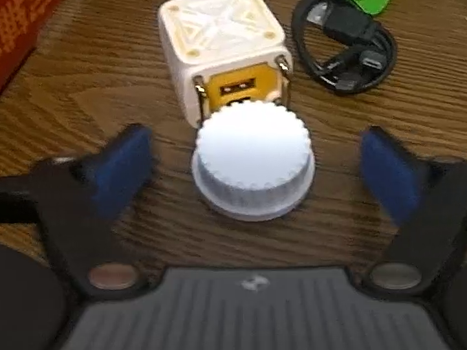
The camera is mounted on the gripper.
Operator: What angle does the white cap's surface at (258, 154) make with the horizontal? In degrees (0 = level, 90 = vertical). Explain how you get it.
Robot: Normal (right, down, forward): x=-0.07, y=-0.42, z=-0.90
Up: x=-0.03, y=-0.56, z=-0.83
Result: 9 deg
